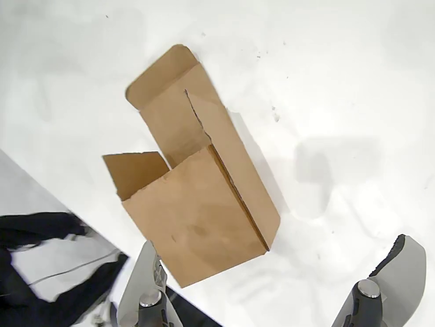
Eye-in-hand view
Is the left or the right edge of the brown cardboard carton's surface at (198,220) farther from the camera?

the left edge

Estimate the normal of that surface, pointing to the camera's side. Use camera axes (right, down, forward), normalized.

(-0.37, 0.05, -0.93)

